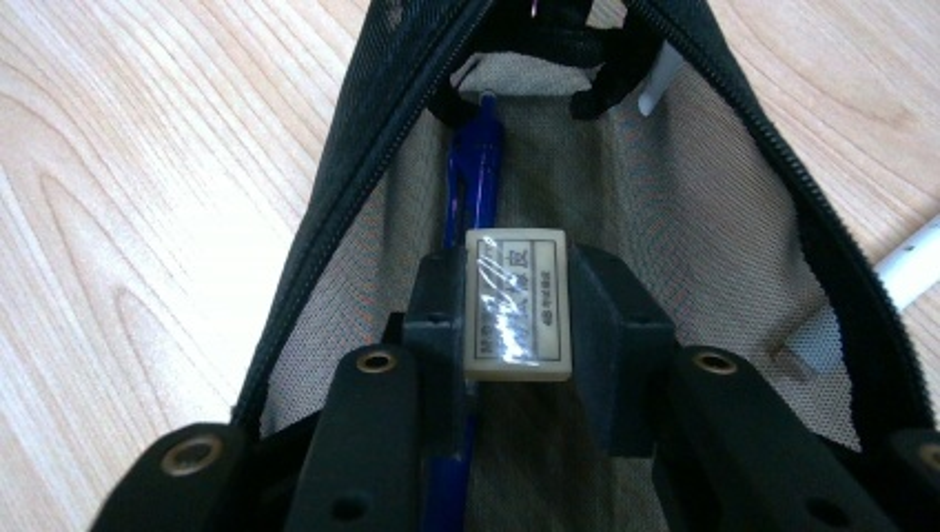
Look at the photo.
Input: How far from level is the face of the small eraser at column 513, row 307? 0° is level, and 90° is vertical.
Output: 12 degrees
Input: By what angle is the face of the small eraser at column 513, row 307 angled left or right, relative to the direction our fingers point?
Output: Left by 2 degrees
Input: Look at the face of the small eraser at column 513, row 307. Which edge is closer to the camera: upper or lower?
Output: The lower edge
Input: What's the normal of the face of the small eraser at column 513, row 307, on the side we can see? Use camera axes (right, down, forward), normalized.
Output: x=-0.02, y=-0.39, z=-0.92
